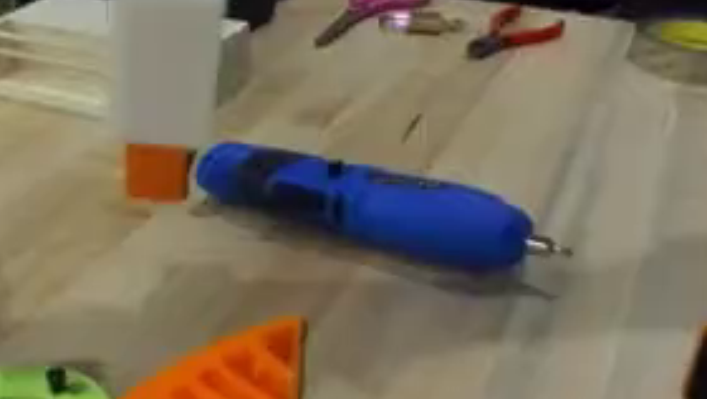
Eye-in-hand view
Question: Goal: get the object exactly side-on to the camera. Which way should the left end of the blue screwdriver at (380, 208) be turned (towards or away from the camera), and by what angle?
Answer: Turn it 20° towards the camera.

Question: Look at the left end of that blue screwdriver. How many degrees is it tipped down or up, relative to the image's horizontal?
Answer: 15° up.

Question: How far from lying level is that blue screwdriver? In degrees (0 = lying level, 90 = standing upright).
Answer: 1°.

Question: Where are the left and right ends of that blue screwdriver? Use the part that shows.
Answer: (199, 160) and (568, 257)

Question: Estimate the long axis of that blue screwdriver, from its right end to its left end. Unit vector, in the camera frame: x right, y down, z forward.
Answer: x=-0.90, y=-0.24, z=0.36

